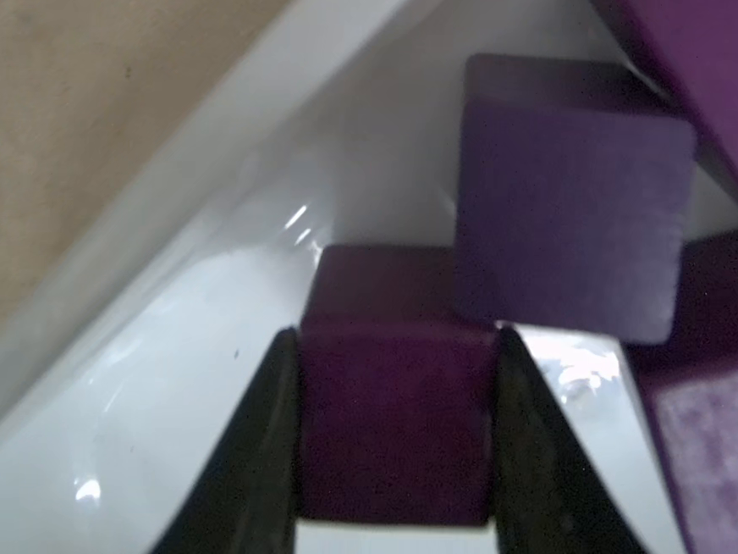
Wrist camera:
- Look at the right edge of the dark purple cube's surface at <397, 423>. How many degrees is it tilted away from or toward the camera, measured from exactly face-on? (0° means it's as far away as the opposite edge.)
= Toward by 2 deg.
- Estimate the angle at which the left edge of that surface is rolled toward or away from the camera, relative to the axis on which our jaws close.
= Away by 2 deg.
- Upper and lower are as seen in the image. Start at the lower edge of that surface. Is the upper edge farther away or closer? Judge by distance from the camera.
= Closer.
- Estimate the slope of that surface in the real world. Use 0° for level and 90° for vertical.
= 13 deg.
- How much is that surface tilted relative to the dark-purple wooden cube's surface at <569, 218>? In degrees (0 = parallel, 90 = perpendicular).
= 14 deg.
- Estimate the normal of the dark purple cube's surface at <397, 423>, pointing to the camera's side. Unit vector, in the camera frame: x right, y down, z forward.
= (-0.08, 0.33, -0.94)
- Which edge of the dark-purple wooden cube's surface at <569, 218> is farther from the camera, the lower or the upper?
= Lower.
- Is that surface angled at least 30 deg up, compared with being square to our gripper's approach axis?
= No.
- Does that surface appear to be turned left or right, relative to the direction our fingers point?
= Left.
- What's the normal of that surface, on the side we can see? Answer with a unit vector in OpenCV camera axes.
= (-0.21, 0.51, -0.83)
